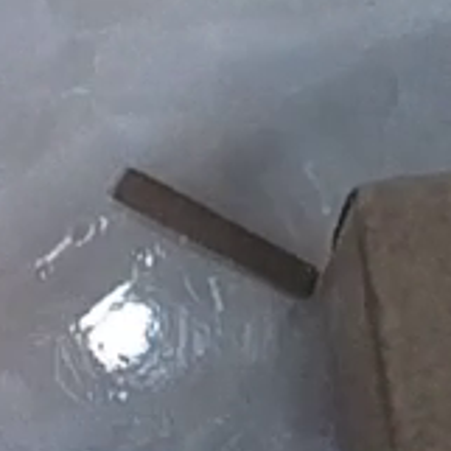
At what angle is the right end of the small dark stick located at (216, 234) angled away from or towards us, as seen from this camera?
8 deg towards
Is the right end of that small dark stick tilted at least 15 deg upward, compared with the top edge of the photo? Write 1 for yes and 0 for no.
0
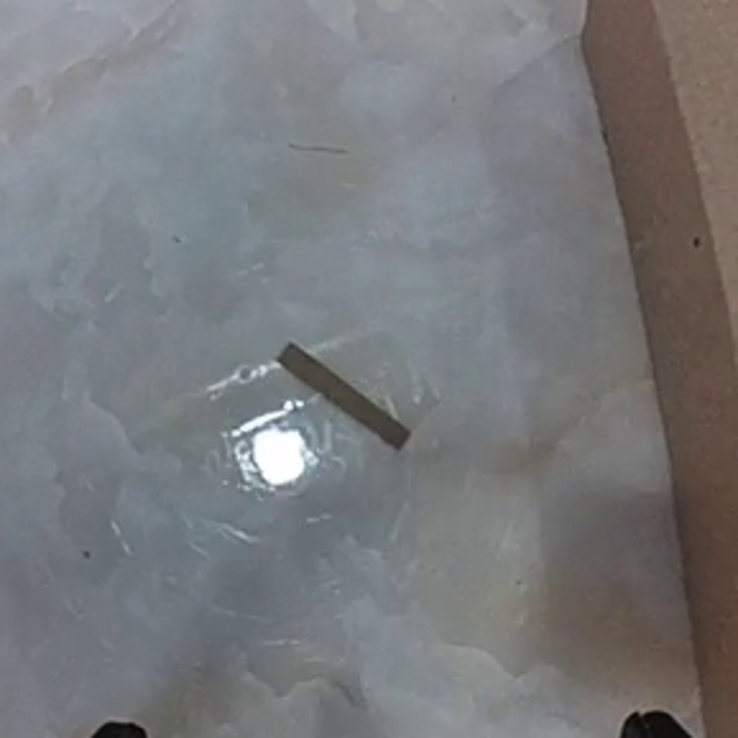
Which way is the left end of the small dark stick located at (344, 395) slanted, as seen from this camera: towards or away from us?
away
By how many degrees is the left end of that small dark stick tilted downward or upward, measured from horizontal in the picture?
36 deg up
